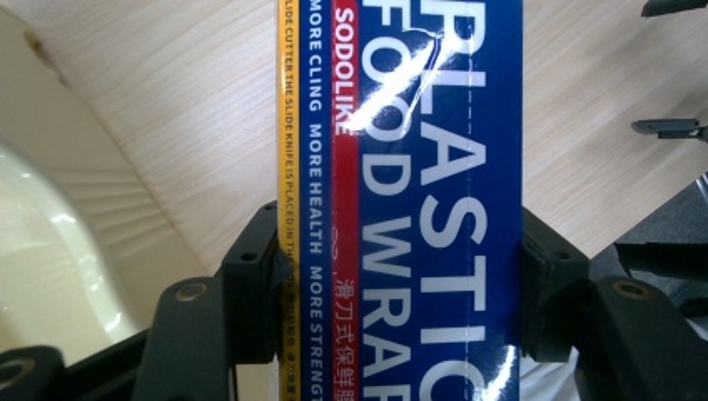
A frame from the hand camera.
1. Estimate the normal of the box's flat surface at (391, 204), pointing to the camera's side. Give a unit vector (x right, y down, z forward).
x=0.05, y=0.01, z=-1.00
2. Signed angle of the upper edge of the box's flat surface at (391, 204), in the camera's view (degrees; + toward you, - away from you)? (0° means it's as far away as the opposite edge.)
1
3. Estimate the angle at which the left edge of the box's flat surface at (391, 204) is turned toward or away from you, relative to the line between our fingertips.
toward by 3°
